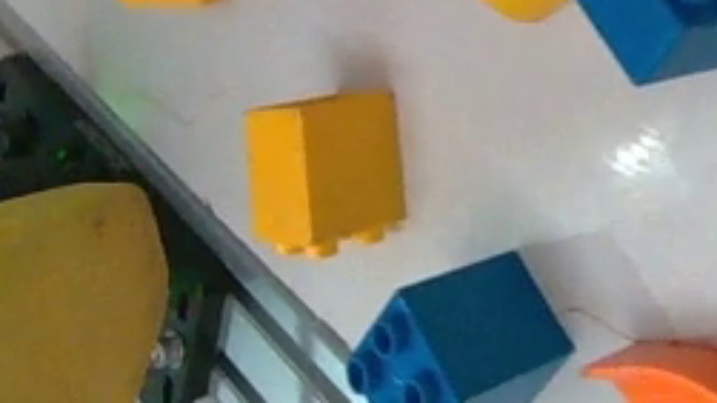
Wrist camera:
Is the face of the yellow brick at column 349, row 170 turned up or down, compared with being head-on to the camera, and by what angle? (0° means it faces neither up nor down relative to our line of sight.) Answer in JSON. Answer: {"direction": "none", "degrees": 0}
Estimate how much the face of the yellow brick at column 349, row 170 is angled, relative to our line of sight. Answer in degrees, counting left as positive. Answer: -29
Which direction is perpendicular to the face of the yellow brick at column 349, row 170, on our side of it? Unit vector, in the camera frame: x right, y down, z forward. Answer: (0.49, 0.02, -0.87)
